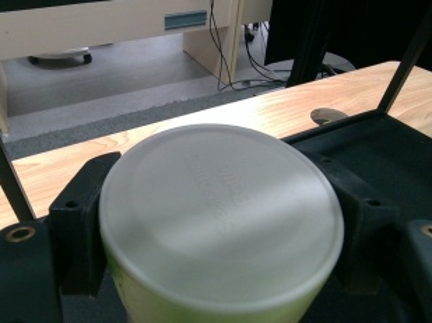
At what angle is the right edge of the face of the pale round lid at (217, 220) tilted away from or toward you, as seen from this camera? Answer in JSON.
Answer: {"direction": "away", "degrees": 6}
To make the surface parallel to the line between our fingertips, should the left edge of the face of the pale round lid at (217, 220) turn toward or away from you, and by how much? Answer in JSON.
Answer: {"turn": "toward", "degrees": 1}
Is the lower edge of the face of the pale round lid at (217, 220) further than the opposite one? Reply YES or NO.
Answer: NO
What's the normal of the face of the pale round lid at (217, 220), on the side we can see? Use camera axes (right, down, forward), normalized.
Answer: (0.07, -0.72, -0.69)
